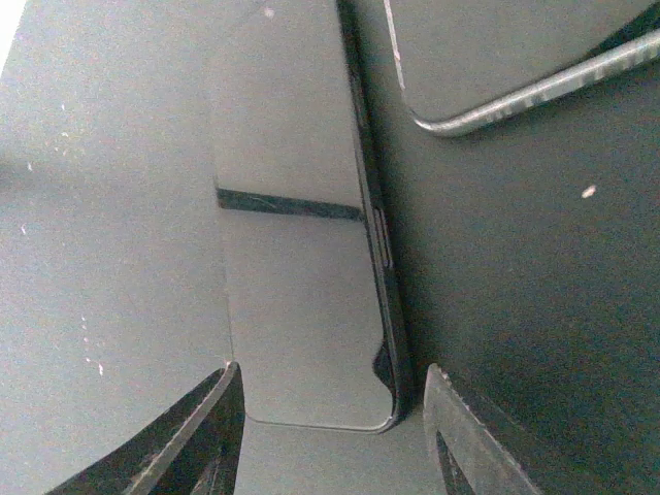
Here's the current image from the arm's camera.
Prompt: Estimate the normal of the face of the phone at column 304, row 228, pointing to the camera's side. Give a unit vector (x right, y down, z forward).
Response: [-0.63, -0.02, -0.78]

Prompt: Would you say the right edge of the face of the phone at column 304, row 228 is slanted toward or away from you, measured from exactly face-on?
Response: Toward me

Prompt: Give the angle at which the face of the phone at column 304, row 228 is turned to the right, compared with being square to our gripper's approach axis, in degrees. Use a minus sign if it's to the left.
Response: -41

